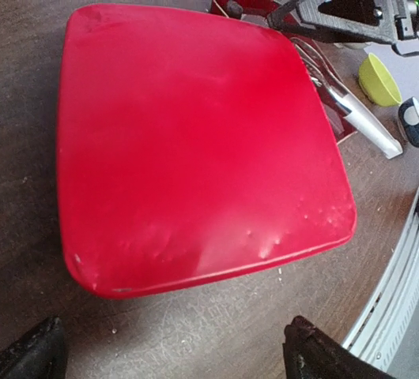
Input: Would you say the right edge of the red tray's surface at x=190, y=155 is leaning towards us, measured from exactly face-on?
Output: Nope.
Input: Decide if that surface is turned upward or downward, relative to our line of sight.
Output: Up.
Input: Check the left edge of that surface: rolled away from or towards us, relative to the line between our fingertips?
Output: Towards.
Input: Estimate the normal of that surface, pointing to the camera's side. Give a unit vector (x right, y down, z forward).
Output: [0.40, -0.27, -0.87]
